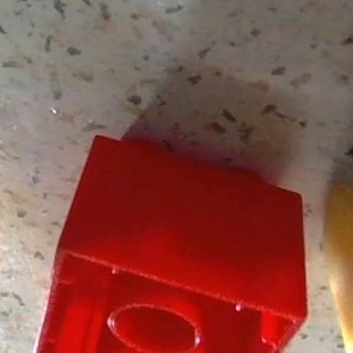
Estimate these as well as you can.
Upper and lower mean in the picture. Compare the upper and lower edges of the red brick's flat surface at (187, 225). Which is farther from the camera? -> Upper
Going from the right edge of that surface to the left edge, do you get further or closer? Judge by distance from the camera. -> Closer
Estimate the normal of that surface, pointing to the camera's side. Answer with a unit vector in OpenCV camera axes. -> [0.27, -0.62, -0.73]
